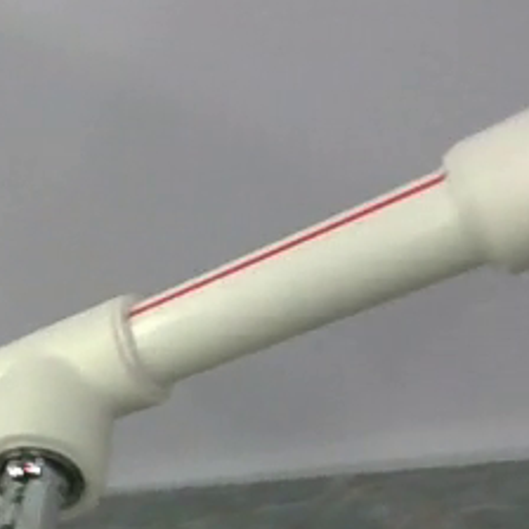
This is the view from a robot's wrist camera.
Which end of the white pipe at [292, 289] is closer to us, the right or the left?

the right end

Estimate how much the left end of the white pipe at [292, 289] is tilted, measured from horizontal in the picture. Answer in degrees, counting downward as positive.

24

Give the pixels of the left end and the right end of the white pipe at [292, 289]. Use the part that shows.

[140, 356] and [466, 212]

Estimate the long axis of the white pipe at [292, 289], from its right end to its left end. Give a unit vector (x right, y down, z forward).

x=-0.88, y=0.41, z=0.23

